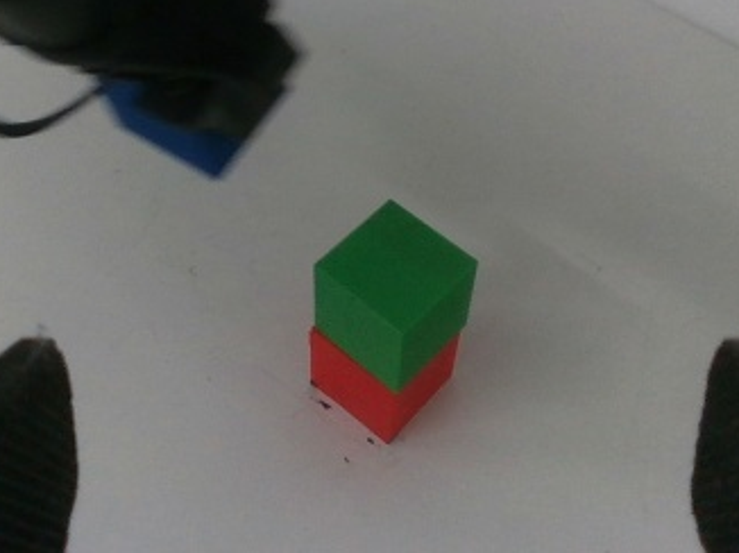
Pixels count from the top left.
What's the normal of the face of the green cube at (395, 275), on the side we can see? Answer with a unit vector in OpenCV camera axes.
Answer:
[0.06, -0.53, -0.84]
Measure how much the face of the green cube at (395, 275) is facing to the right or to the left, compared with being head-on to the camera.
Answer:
6° right
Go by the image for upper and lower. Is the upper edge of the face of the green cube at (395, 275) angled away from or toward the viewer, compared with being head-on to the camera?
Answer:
away
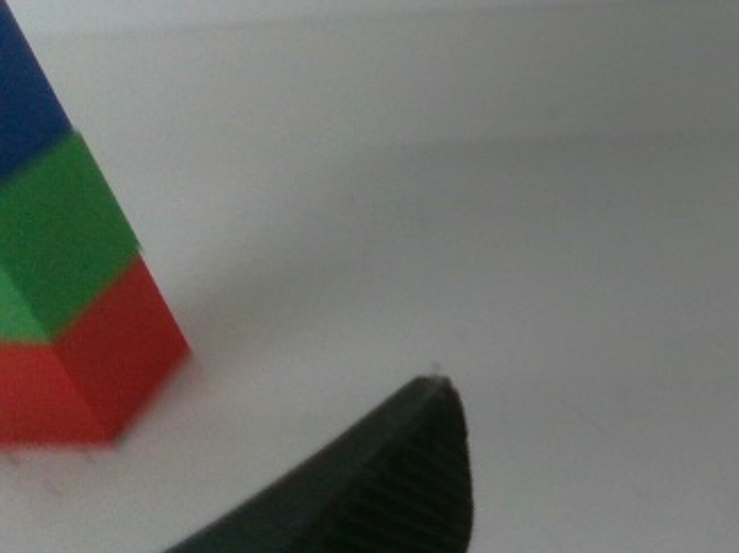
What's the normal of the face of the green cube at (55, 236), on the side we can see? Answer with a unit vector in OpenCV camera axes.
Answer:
[0.86, 0.04, -0.51]
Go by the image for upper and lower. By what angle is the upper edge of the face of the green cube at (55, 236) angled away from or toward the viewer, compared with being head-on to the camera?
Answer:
2° toward
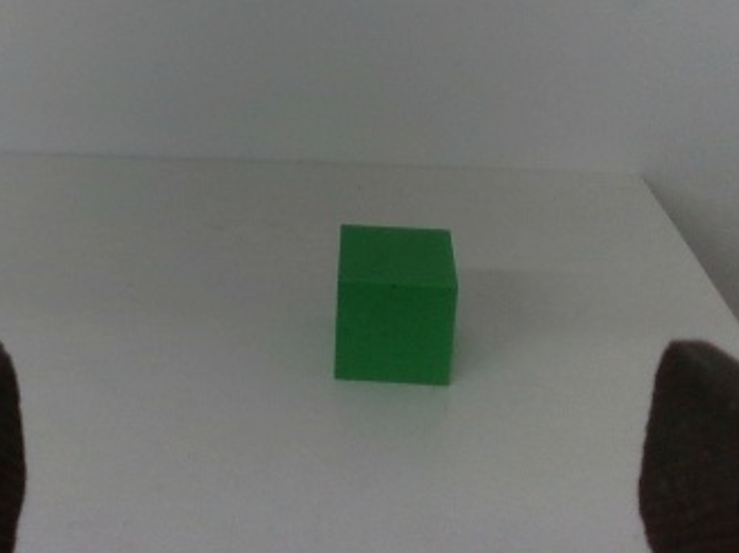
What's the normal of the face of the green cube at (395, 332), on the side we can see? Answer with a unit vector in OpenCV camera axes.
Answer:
[-0.03, 0.46, -0.89]
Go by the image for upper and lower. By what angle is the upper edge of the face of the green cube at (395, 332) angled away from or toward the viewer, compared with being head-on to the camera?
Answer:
30° toward
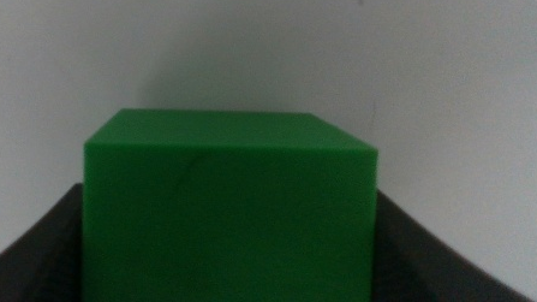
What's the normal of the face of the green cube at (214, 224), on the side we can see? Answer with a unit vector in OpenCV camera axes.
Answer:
[0.13, 0.14, -0.98]
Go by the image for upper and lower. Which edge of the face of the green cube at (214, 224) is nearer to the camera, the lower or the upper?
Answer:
upper
